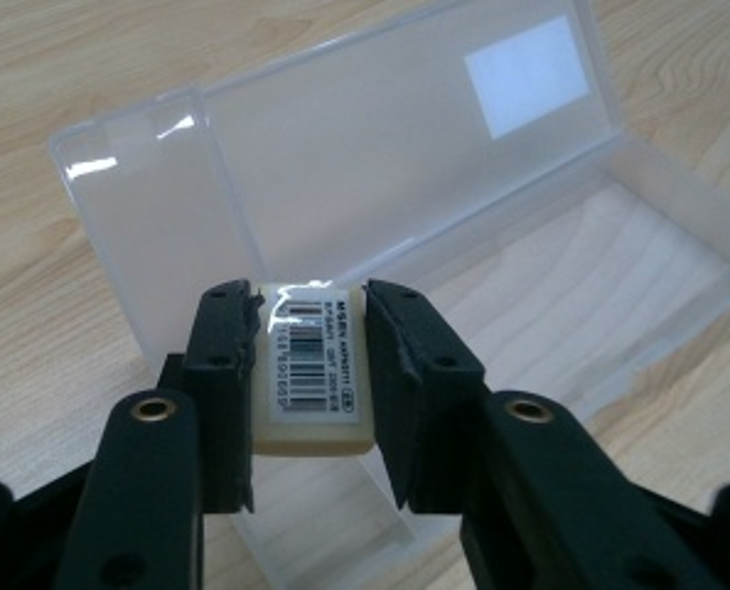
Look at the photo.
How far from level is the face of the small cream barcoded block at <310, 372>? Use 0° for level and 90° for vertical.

3°

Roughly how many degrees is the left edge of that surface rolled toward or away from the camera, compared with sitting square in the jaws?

Away from the camera by 1°

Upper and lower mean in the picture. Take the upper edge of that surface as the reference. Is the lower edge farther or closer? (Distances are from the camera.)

Closer

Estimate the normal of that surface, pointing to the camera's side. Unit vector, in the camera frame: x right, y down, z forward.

x=0.16, y=-0.52, z=-0.84

